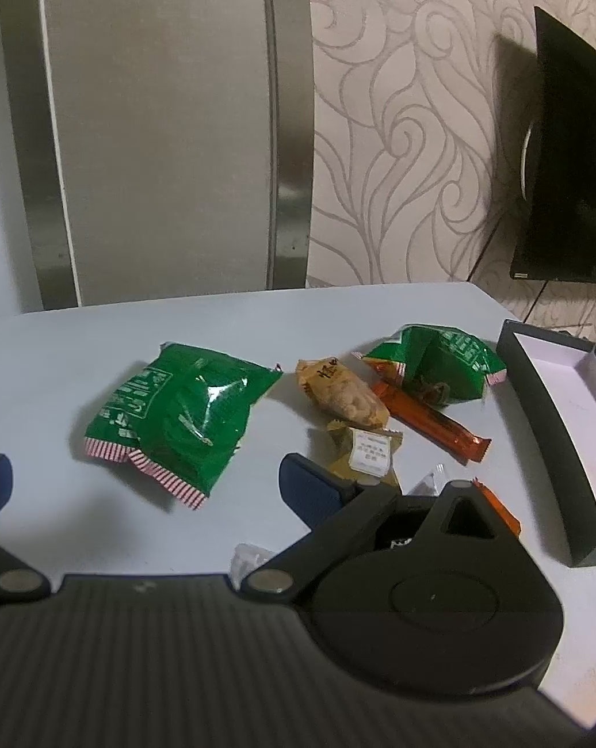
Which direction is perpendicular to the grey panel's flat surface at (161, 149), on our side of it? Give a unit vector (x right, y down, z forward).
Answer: [0.32, 0.58, -0.75]
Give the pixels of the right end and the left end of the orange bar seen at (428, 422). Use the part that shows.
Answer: (482, 459) and (372, 386)
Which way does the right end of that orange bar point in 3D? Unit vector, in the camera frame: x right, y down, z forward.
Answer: [0.75, 0.47, -0.47]
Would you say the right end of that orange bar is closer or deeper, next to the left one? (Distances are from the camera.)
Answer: closer
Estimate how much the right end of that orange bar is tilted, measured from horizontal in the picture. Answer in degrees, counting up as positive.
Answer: -33
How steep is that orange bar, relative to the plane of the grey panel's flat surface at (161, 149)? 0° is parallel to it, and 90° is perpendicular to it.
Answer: 59 deg
